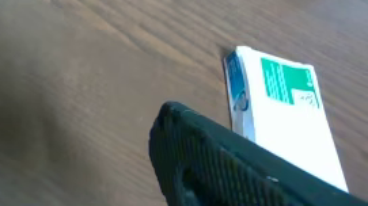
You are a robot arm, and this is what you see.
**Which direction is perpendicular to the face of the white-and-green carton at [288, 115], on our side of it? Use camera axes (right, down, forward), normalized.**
(0.44, -0.45, -0.78)

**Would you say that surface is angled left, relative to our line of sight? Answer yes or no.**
no

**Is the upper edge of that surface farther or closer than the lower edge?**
farther

